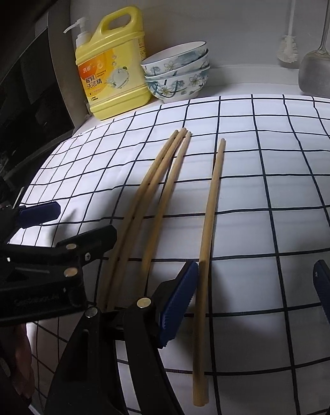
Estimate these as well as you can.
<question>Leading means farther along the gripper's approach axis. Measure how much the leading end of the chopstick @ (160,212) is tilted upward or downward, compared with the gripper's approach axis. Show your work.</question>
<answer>Ends: upper (191,132); lower (141,295)
Axis, lower to upper (right, down, forward): (0.25, -0.80, 0.55)
Fingers: (0.43, -0.21, 0.88)
Result: 41° up</answer>
